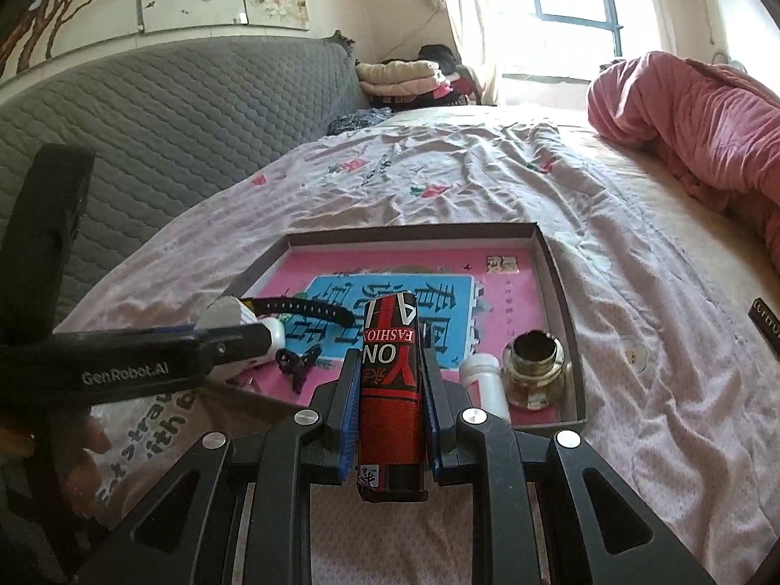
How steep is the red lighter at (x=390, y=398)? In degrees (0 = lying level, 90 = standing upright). 17 degrees
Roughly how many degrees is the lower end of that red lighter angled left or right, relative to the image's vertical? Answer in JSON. {"direction": "none", "degrees": 0}
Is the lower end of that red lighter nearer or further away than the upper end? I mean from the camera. nearer
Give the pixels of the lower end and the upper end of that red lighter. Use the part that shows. (x=391, y=502) and (x=390, y=292)
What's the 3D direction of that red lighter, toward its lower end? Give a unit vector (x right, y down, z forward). [0.00, 0.84, -0.55]
